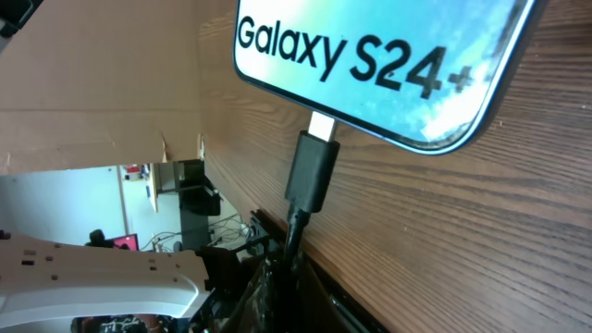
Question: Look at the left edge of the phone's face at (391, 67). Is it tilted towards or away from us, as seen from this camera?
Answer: away from us

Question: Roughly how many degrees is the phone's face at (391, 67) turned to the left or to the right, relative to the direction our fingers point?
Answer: to the left by 43 deg

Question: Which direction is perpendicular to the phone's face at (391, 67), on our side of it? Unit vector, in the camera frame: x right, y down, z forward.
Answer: (-0.67, 0.15, -0.72)

